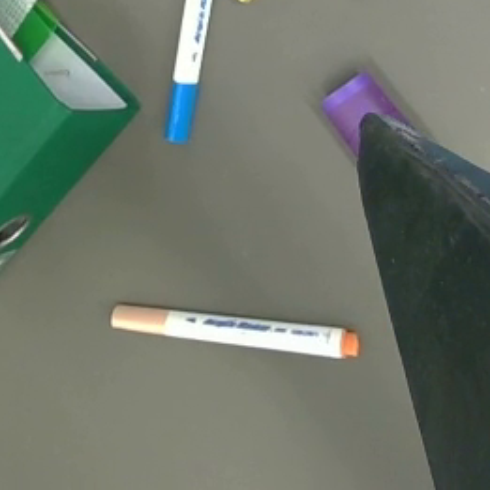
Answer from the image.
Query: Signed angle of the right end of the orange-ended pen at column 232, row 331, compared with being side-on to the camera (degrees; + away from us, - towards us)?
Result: -17
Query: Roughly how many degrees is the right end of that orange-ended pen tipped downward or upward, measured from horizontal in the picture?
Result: 7° downward.
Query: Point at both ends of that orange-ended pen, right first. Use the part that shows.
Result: column 359, row 346 and column 111, row 316
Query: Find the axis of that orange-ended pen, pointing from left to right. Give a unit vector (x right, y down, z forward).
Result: (0.96, 0.05, -0.27)
